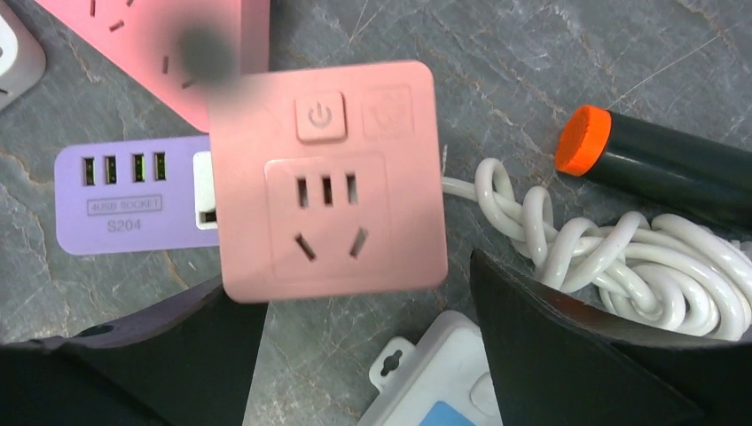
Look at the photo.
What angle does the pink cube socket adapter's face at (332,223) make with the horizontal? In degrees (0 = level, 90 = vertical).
5 degrees
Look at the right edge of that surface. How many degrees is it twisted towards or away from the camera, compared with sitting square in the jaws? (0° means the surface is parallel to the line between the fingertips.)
2 degrees away
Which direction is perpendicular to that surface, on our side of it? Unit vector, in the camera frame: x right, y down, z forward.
(0.04, 0.02, -1.00)
